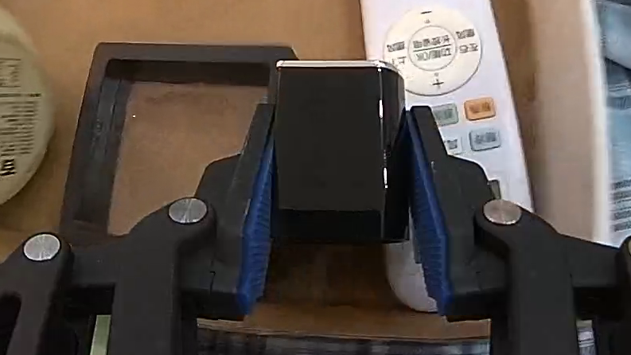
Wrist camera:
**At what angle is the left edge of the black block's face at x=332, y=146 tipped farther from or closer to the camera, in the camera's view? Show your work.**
Normal (right, down, forward): (-0.04, -0.23, -0.97)
Result: 1° farther from the camera

